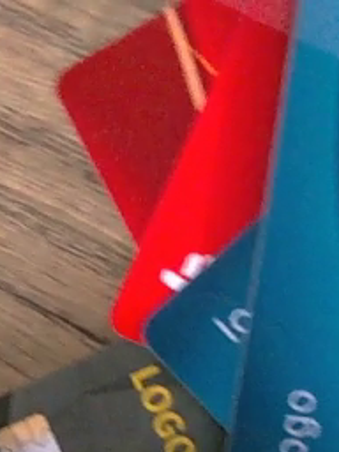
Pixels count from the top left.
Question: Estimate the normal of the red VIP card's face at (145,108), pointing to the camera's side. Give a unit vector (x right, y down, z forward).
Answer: (0.16, -0.19, -0.97)

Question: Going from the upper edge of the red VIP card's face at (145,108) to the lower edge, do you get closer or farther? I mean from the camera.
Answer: closer

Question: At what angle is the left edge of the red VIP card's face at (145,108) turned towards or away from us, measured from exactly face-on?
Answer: 7° towards

